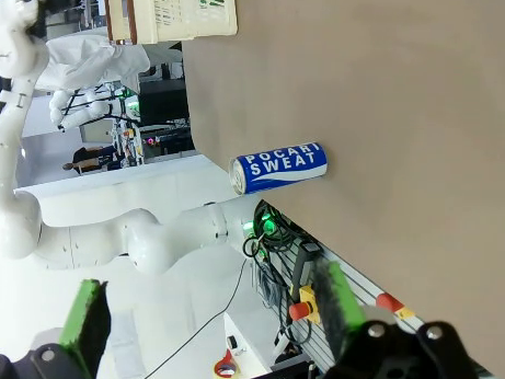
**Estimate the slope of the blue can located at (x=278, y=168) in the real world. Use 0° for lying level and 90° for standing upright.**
87 deg

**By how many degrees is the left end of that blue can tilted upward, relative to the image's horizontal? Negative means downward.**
-14

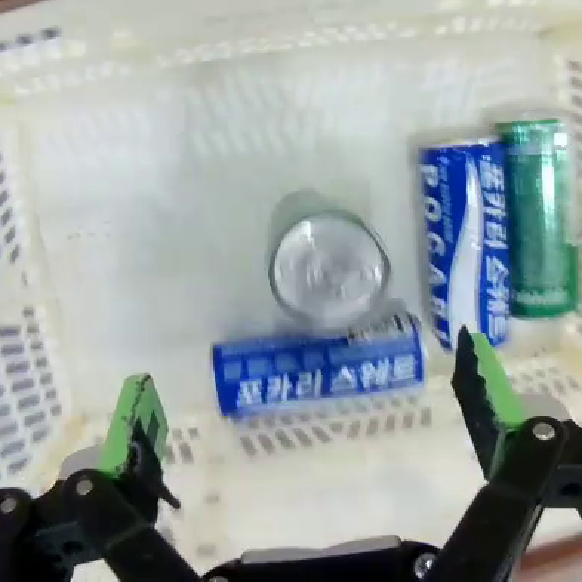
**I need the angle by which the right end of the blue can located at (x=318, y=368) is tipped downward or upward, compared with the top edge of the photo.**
8 deg up

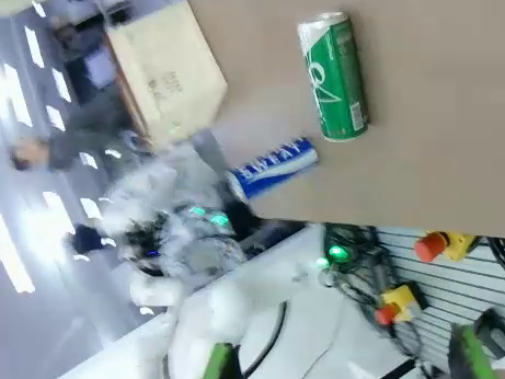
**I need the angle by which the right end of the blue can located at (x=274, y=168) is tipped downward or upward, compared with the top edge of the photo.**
26 deg up

